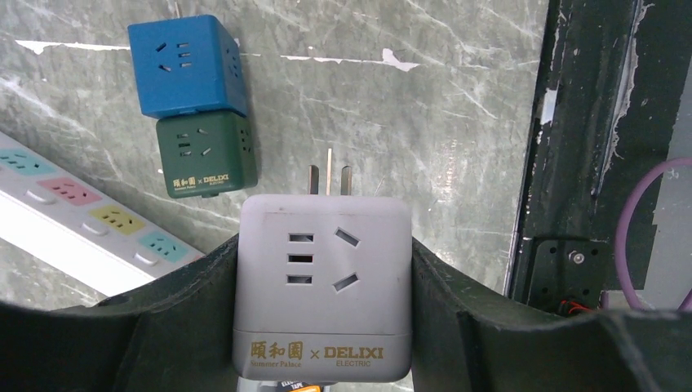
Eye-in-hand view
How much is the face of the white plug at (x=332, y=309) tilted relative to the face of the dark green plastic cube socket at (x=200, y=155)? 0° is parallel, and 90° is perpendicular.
16 degrees

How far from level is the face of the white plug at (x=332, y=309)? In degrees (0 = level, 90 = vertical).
23 degrees

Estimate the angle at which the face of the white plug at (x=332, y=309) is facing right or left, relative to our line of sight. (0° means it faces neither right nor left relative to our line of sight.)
0 degrees

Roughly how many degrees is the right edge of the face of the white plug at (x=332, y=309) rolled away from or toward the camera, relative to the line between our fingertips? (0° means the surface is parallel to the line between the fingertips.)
2 degrees away

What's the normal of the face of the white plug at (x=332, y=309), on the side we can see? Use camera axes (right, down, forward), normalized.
[0.03, -0.20, -0.98]

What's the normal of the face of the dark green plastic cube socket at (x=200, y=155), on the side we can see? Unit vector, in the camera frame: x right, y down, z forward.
[0.02, 0.08, -1.00]

